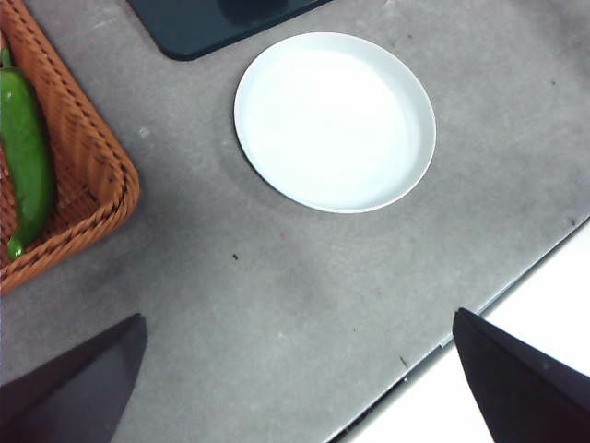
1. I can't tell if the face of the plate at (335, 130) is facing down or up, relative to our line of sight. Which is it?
Up.
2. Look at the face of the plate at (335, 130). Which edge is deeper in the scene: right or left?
Right.
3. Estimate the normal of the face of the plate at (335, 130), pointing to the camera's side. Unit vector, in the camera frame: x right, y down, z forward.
[0.13, -0.32, -0.94]
